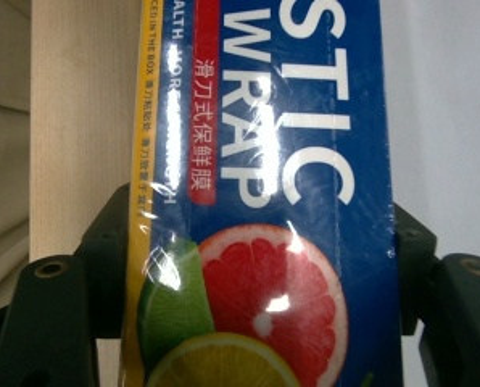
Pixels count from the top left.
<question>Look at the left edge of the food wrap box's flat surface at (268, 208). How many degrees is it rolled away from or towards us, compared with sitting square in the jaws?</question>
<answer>1° away</answer>
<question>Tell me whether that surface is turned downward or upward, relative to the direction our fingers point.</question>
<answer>Up</answer>
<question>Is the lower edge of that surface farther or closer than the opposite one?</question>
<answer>Closer</answer>
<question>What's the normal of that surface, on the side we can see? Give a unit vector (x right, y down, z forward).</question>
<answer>x=0.05, y=-0.18, z=-0.98</answer>
